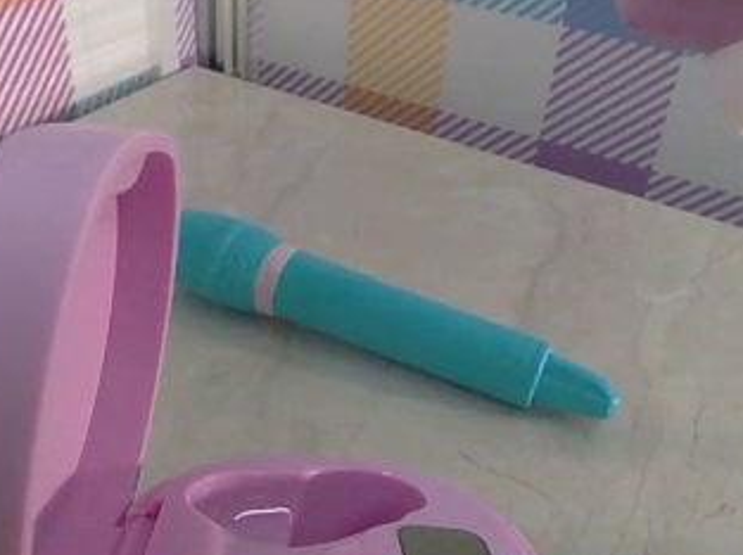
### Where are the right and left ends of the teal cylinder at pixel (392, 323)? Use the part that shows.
(618, 408) and (173, 241)

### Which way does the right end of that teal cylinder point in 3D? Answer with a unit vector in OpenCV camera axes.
[0.91, 0.33, -0.25]

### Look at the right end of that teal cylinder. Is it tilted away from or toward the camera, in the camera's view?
Toward.

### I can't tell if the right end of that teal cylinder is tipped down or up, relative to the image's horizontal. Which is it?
Down.

